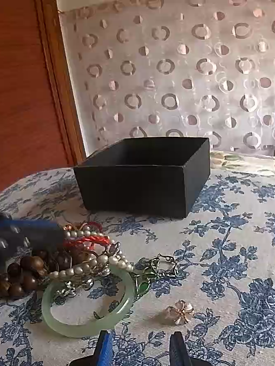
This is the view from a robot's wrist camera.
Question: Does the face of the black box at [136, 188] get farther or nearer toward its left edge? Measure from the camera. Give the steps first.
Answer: Normal (right, down, forward): x=-0.41, y=0.40, z=-0.82
Result: farther

